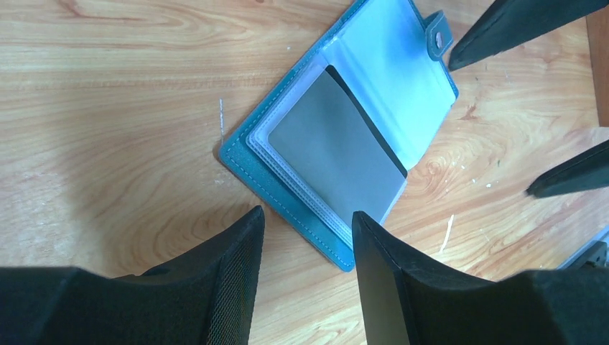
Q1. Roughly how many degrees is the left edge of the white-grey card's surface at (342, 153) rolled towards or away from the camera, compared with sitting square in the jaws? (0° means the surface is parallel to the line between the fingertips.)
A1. 36° towards

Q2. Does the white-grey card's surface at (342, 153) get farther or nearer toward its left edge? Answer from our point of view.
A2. nearer

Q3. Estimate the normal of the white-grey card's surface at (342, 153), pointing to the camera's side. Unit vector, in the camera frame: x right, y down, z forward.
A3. (0.57, 0.04, -0.82)

